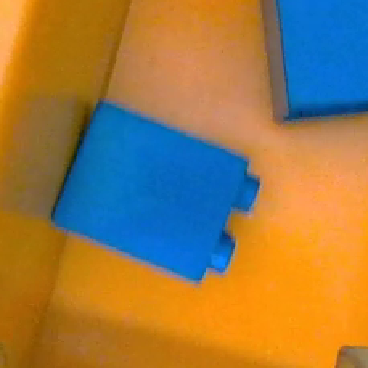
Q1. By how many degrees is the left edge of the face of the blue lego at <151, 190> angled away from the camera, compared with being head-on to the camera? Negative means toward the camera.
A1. 4

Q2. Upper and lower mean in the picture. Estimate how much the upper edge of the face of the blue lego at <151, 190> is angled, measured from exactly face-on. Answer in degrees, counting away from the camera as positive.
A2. -2

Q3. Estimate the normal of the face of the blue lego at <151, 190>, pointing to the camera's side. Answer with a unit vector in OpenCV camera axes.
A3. [-0.03, 0.03, -1.00]

